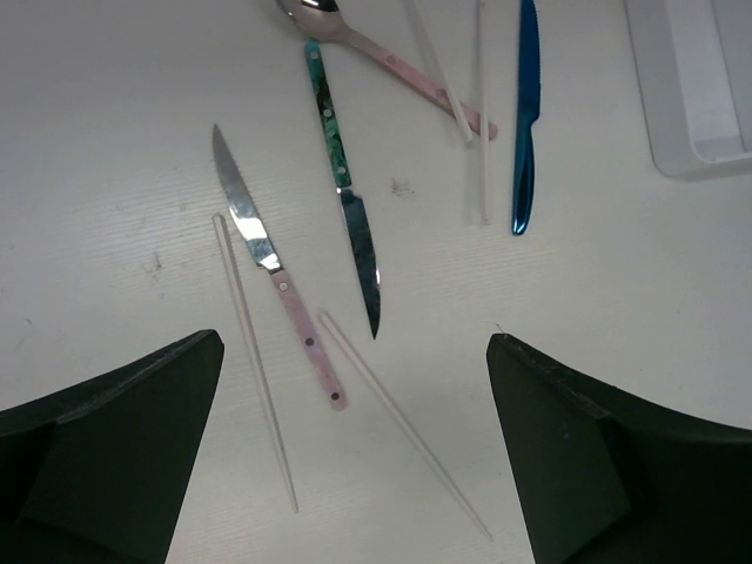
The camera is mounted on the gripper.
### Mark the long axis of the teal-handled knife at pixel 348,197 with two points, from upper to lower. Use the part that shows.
308,42 and 383,335

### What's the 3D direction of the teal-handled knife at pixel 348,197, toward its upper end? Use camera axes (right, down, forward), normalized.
(-0.25, -0.97, -0.03)

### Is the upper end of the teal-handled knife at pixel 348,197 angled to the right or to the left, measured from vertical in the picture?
To the left.

